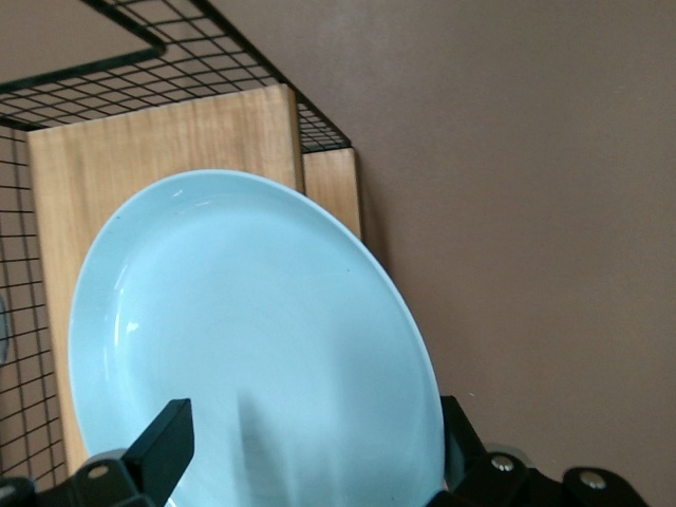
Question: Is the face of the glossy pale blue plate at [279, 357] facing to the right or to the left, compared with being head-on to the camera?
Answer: To the left

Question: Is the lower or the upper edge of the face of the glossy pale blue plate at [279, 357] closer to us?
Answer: The upper edge

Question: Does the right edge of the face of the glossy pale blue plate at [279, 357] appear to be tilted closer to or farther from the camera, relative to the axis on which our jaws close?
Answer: Closer to the camera

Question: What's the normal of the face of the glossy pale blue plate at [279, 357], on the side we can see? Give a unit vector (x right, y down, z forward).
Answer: (-0.36, 0.09, -0.93)

